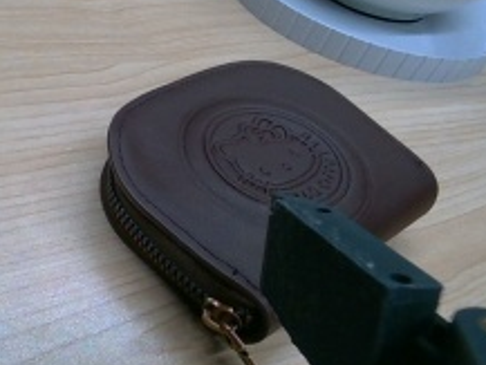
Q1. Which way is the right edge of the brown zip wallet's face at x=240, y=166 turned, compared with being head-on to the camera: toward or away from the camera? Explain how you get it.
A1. Normal (right, down, forward): x=0.37, y=-0.63, z=-0.68
Result: away

